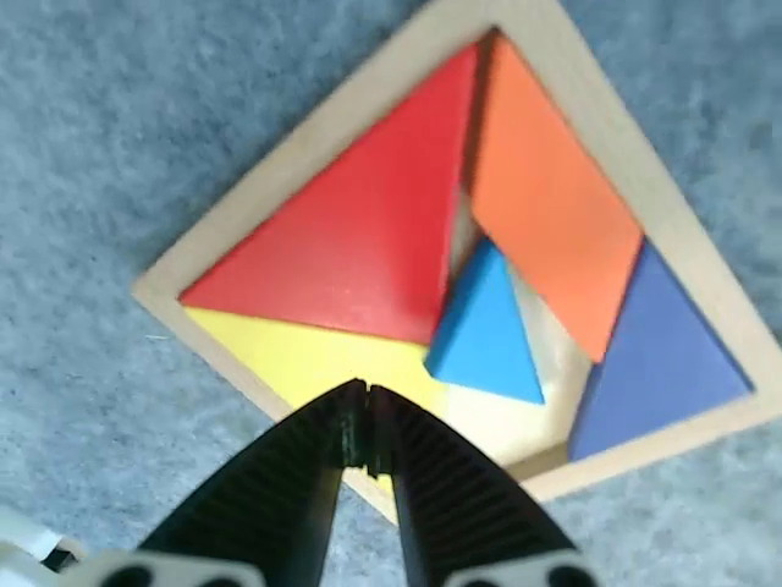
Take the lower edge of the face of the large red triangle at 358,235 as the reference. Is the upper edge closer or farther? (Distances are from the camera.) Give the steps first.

Normal (right, down, forward): (-0.20, 0.52, -0.83)
Result: Closer

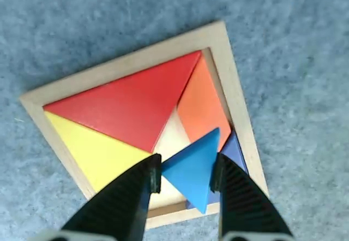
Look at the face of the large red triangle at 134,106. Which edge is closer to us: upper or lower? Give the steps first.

Normal (right, down, forward): (-0.05, 0.44, -0.90)
Result: Upper

